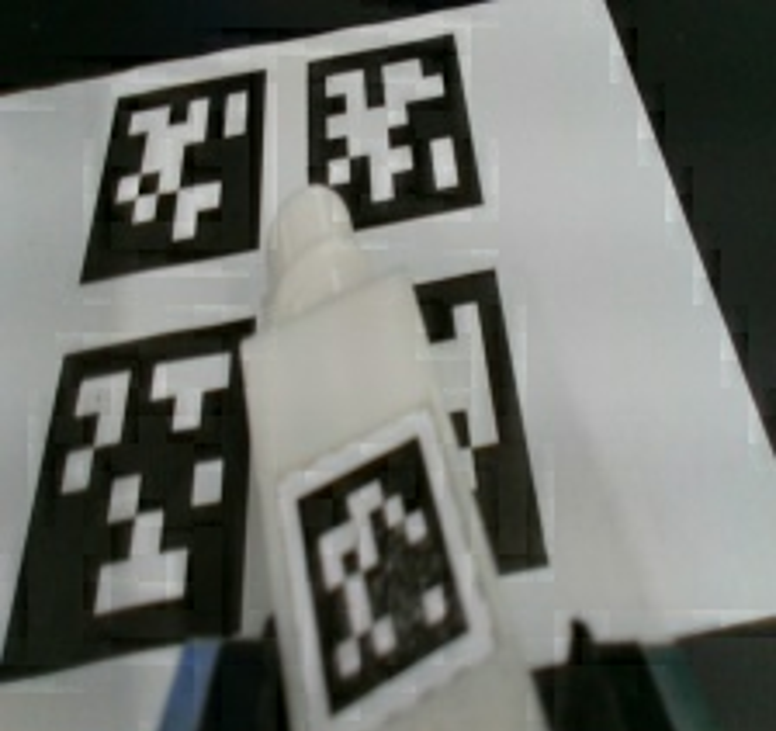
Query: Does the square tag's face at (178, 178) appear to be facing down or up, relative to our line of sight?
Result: up
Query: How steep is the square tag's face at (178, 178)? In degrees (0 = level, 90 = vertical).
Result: 0°
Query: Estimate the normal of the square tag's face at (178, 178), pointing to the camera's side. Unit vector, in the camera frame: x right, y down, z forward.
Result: x=-0.07, y=-0.65, z=-0.75
